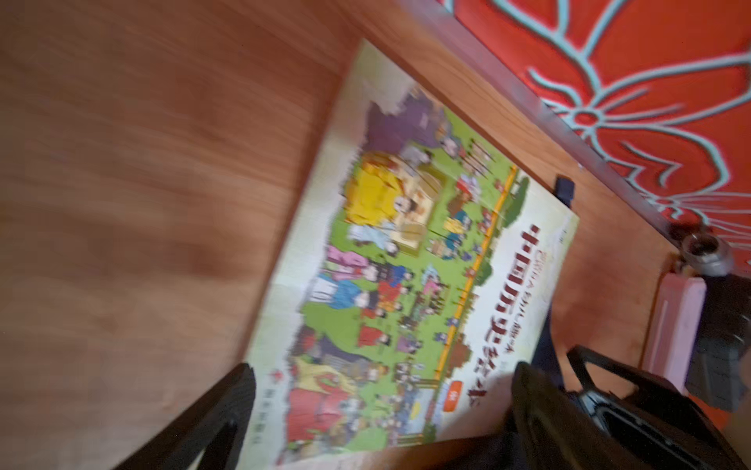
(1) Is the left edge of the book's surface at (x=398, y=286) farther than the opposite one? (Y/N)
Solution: N
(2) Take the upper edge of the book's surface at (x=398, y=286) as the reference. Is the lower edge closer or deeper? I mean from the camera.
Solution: deeper
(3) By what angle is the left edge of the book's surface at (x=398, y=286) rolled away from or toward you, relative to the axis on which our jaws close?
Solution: 28 deg toward me
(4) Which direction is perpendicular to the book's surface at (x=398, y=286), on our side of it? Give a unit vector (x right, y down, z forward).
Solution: (0.46, 0.15, -0.88)
